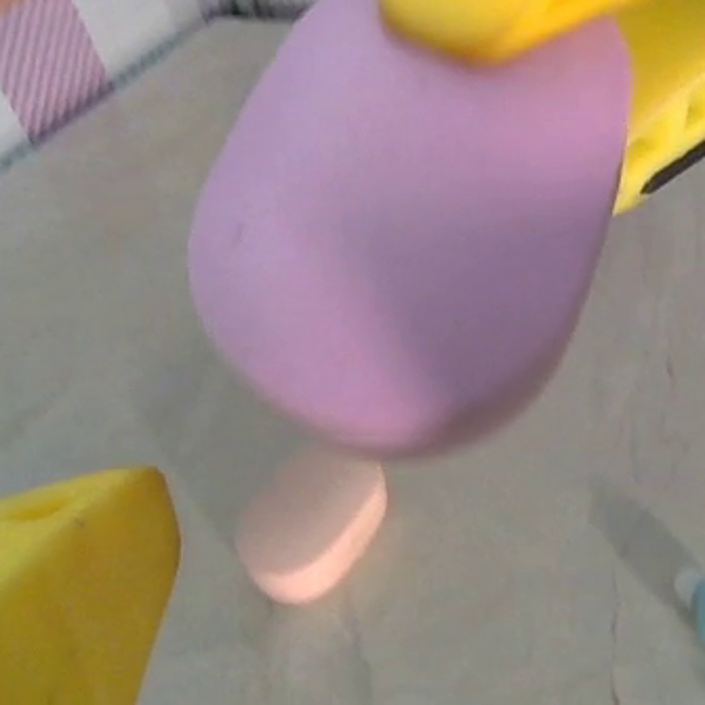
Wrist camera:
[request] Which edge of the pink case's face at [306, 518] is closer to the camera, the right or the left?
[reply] right
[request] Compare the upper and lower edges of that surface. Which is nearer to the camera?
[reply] lower
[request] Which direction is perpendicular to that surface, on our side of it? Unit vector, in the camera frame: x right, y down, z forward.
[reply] [-0.21, -0.69, -0.69]
